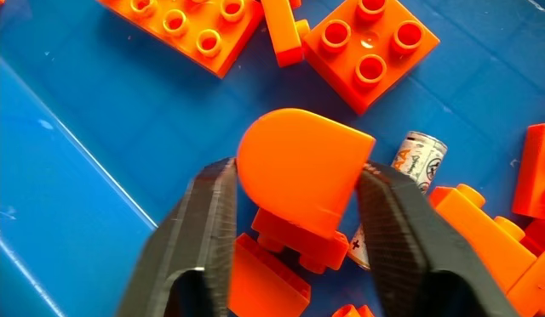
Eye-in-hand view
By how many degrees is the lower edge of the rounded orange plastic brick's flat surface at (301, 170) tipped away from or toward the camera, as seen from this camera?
Away by 4 deg.
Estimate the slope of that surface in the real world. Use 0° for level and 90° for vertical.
5 deg.
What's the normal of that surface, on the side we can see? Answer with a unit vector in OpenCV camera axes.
(-0.11, 0.04, -0.99)
